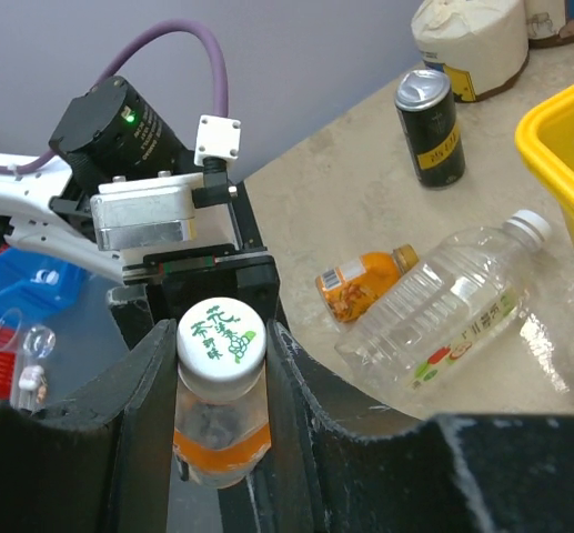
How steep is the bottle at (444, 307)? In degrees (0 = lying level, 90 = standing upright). 1 degree
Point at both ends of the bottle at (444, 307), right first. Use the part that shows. (546, 221) and (356, 382)
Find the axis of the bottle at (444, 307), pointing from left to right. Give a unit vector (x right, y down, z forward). x=0.74, y=-0.67, z=-0.01
